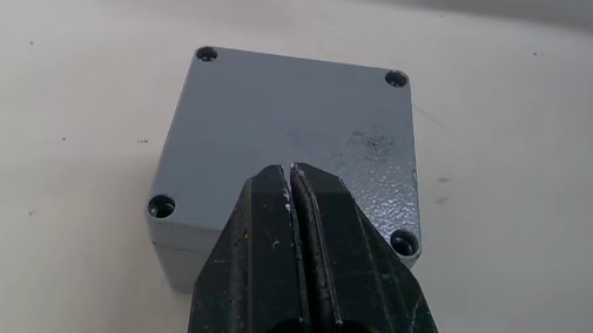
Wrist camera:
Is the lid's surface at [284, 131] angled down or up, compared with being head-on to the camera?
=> up
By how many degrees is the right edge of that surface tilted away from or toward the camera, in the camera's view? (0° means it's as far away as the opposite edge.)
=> away from the camera by 4 degrees
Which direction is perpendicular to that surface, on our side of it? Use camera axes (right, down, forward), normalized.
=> x=0.08, y=-0.58, z=-0.81
